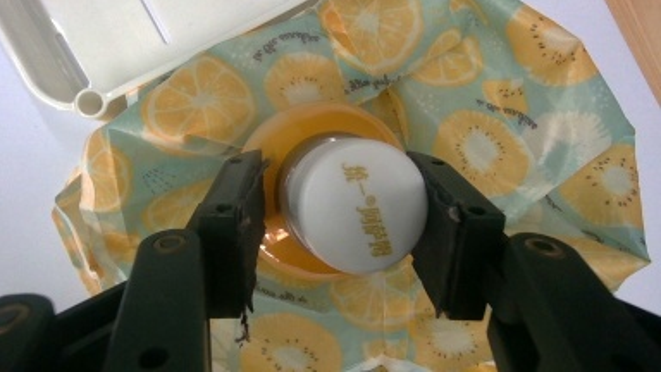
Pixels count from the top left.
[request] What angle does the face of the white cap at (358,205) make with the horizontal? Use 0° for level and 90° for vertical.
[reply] 6°
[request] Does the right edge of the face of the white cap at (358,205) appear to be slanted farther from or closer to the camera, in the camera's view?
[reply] farther
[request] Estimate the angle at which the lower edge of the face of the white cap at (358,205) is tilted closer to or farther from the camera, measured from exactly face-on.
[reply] 3° farther
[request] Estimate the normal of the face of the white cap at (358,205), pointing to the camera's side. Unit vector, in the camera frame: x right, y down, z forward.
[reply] [0.15, -0.01, -0.99]
